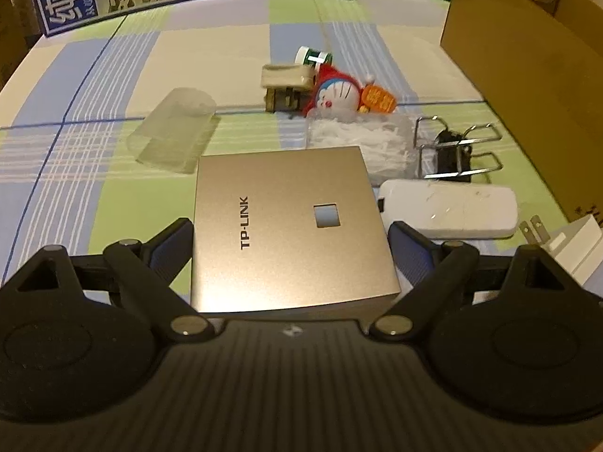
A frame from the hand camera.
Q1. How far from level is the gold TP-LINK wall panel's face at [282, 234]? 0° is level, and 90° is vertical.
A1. 3 degrees

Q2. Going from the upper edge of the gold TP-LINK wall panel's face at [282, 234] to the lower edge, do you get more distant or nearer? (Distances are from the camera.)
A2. nearer

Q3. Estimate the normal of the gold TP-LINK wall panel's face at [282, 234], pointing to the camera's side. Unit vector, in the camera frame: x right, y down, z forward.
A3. (0.02, -0.50, -0.87)

